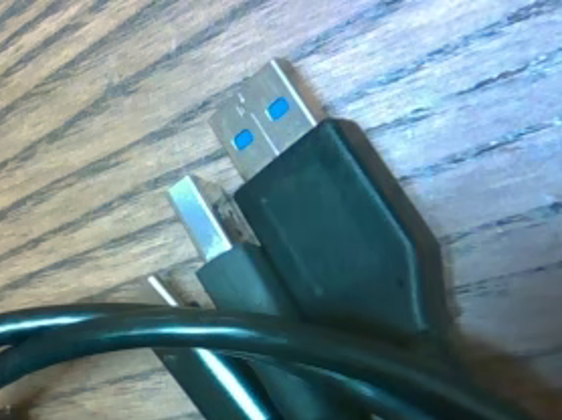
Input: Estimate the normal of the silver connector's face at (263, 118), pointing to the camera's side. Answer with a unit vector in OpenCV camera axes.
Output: [-0.25, -0.13, -0.96]
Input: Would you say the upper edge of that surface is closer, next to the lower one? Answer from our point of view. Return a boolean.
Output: False
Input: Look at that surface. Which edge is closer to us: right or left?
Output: The right edge.
